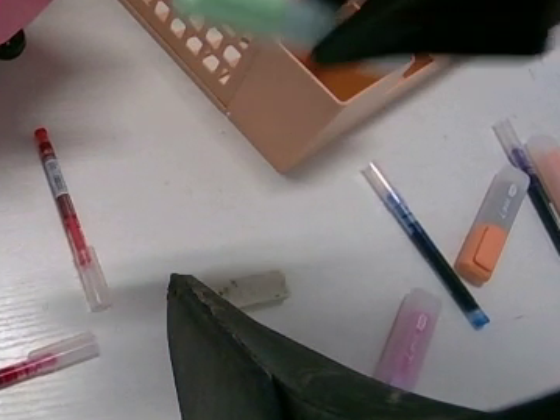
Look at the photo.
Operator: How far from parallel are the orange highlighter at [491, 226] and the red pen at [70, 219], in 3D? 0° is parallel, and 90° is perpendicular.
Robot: 57°
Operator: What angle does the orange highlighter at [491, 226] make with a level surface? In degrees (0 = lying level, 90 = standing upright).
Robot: 2°
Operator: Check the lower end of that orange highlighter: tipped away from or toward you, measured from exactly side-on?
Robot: toward me
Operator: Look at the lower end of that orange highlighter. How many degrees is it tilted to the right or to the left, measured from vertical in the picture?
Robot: 23° to the left
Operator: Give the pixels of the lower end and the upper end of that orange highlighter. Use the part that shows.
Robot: [468, 283] and [516, 167]
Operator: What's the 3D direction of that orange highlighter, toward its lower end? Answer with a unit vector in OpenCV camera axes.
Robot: (-0.41, 0.64, -0.65)
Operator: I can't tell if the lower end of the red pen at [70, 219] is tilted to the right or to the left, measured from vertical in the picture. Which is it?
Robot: to the right
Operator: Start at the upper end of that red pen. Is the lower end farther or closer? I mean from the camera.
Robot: closer
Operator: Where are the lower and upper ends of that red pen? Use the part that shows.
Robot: [103, 309] and [37, 129]
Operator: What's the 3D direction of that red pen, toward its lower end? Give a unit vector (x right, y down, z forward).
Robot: (0.42, 0.87, -0.25)
